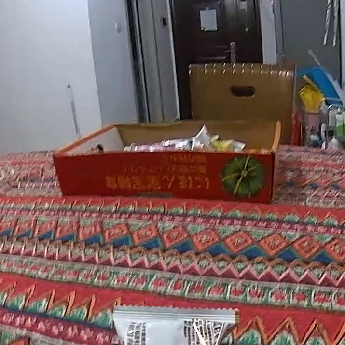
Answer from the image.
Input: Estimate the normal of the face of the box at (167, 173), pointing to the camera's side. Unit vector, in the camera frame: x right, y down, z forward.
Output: [-0.29, 0.34, -0.89]
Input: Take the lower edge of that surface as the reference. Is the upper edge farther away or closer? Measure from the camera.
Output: Closer
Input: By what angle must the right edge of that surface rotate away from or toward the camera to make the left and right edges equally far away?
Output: Turn it 19 degrees away from the camera
